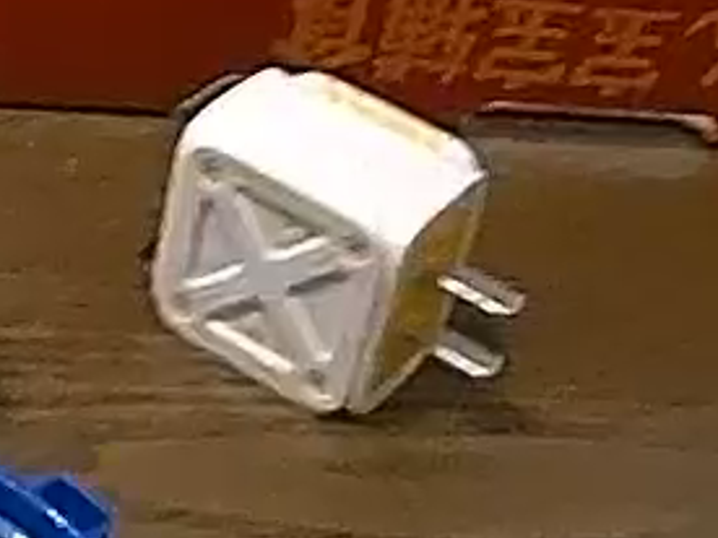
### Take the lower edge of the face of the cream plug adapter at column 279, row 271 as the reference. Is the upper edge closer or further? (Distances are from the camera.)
closer

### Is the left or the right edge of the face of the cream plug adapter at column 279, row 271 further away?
left

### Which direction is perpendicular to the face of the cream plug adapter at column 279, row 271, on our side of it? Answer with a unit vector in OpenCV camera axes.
[-0.50, 0.41, -0.76]

